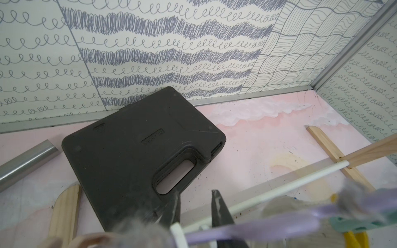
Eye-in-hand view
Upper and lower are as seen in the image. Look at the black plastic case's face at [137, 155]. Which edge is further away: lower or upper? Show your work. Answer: Normal (right, down, forward): [0.19, -0.59, -0.79]
Result: the upper edge
